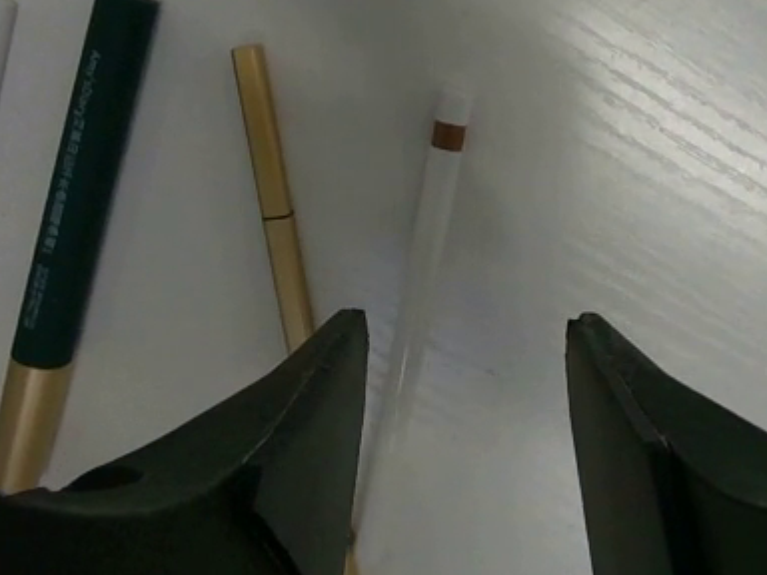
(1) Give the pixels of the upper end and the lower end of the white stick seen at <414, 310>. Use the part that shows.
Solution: <459, 91> and <366, 545>
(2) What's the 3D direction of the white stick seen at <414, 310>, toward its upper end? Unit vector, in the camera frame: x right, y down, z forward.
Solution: [0.17, -0.92, -0.36]
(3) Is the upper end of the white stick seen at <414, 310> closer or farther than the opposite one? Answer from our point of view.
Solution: Closer
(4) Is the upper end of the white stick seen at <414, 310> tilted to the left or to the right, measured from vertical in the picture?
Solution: To the right
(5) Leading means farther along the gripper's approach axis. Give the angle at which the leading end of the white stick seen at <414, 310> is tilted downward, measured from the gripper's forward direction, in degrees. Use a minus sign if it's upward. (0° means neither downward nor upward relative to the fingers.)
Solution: -56
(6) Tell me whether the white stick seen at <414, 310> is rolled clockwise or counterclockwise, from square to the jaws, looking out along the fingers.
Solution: Clockwise
